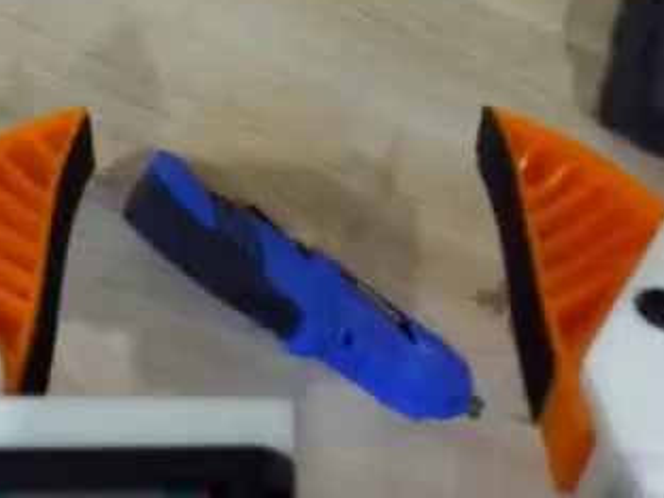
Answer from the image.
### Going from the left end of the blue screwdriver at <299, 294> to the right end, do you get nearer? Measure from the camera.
no

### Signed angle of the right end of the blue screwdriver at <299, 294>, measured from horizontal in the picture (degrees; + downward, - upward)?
34

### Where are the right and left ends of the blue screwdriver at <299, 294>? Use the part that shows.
<478, 414> and <134, 183>

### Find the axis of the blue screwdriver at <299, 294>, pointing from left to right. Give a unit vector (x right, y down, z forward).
(0.77, 0.53, 0.35)

